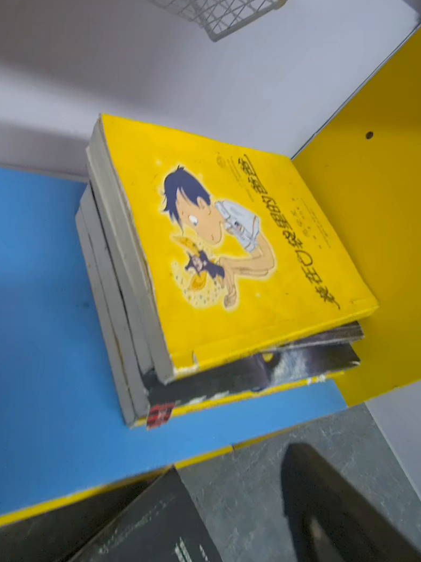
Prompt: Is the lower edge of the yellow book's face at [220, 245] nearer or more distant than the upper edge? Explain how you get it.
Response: Normal (right, down, forward): [0.65, -0.40, -0.65]
Result: nearer

